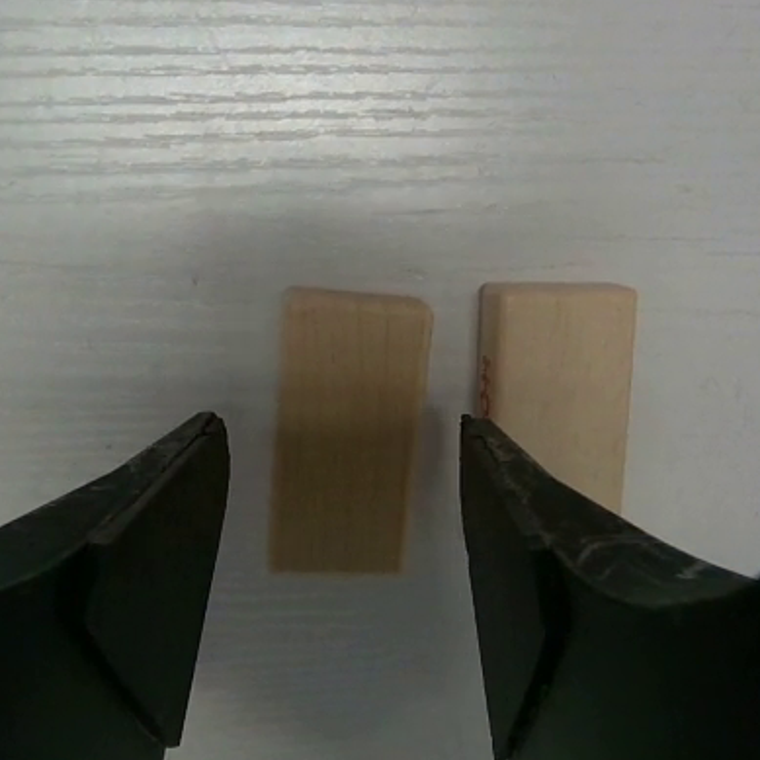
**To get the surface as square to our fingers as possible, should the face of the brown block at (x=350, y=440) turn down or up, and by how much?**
turn it down by 40 degrees

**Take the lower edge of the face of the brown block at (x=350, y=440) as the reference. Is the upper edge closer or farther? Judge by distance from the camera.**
closer

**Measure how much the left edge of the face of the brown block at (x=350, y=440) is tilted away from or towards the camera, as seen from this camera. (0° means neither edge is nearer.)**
towards by 3 degrees

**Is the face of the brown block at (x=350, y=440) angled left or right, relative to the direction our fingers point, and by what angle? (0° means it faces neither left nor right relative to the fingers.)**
right by 6 degrees

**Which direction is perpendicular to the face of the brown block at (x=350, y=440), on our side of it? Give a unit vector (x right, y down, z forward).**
(0.09, 0.23, -0.97)

